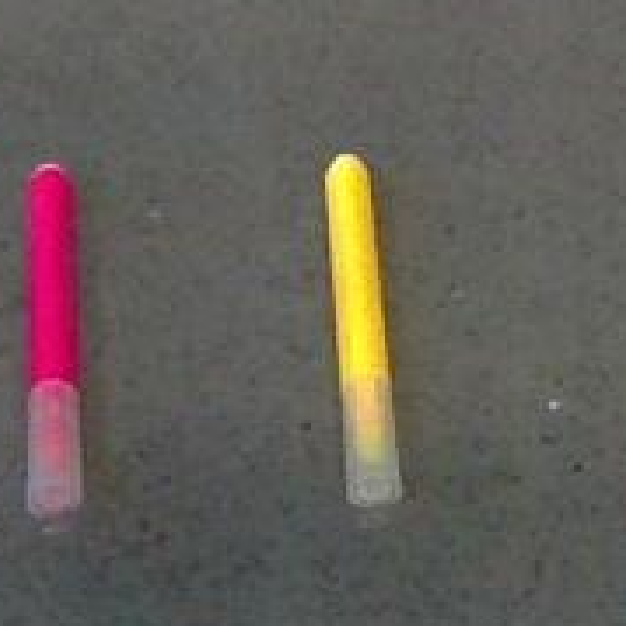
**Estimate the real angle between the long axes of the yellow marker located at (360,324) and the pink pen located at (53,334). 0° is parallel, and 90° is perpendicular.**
6 degrees

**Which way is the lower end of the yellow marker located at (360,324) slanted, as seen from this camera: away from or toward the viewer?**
Toward

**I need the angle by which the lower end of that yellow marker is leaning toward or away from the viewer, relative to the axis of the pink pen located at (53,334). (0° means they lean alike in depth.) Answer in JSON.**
{"direction": "none", "degrees": 0}

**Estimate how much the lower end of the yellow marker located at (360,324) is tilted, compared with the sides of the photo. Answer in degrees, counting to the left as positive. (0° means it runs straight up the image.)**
-5

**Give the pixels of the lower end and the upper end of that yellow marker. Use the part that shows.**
(376,505) and (344,155)

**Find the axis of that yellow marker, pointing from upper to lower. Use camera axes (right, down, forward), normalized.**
(0.06, 0.78, -0.62)

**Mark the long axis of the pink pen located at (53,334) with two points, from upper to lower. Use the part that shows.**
(52,165) and (55,516)

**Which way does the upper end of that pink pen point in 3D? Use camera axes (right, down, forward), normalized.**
(-0.17, -0.77, 0.62)

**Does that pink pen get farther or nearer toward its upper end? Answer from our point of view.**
Farther

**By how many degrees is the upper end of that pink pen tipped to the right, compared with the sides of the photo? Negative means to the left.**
-1

